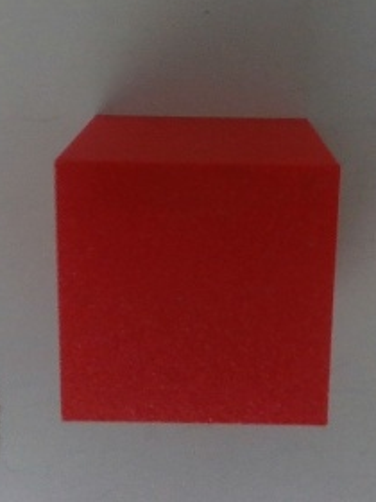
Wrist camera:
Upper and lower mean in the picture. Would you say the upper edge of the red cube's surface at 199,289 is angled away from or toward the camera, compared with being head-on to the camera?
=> toward the camera
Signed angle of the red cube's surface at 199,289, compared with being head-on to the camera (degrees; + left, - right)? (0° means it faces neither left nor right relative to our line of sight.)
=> 1
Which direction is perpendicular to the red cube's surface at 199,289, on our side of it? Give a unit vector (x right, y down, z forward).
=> [-0.02, 0.27, -0.96]
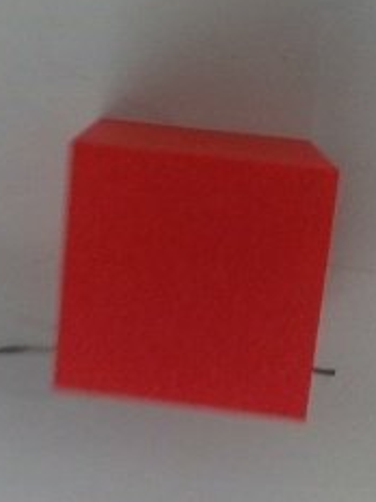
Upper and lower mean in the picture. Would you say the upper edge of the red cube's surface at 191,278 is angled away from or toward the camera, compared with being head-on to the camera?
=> toward the camera
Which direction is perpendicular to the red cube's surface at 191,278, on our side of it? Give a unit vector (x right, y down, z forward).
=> [-0.04, 0.24, -0.97]
